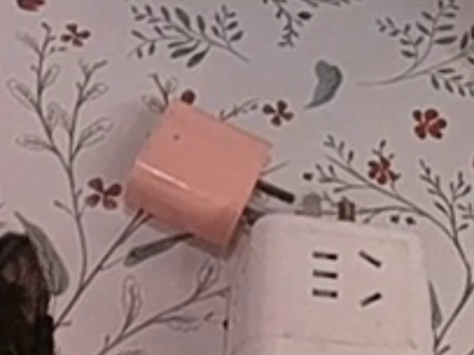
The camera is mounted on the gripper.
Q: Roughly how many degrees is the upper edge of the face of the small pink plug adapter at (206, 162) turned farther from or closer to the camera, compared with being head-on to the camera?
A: 29 degrees farther from the camera
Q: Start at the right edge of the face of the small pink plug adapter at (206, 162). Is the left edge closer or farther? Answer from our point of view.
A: Closer
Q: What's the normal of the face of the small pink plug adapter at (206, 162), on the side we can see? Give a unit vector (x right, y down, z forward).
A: x=0.18, y=-0.46, z=-0.87
